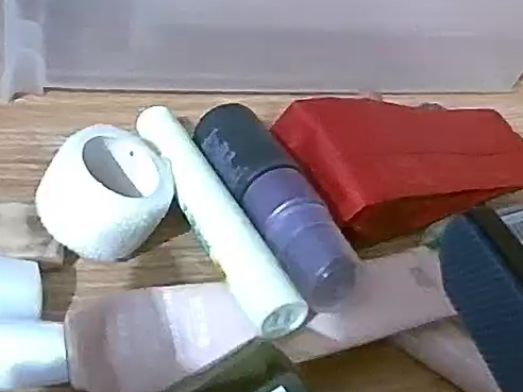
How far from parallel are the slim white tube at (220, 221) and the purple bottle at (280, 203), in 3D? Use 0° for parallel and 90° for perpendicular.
3°
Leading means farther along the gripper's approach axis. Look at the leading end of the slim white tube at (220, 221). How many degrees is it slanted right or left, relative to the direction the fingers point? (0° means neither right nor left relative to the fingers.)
Left by 18°
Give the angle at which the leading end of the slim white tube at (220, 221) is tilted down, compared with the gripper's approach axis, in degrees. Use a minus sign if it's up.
-9
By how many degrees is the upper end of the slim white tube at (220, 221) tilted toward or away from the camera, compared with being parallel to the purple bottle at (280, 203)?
Away from the camera by 3°
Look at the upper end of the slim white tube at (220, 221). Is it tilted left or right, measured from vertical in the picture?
Left
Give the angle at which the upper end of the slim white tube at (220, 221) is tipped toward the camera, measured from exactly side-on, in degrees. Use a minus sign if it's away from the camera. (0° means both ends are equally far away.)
-46
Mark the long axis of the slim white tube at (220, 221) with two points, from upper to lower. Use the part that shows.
(150, 106) and (290, 334)
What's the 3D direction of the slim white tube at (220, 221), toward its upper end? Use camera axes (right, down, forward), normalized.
[-0.43, -0.59, 0.68]
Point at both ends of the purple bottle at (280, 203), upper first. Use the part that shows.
(213, 108) and (348, 298)
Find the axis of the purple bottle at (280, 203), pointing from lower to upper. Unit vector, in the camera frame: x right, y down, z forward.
[-0.43, -0.63, 0.65]
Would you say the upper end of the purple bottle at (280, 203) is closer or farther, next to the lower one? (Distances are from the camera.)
Farther
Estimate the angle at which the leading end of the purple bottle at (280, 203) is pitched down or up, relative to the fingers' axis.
Up by 12°
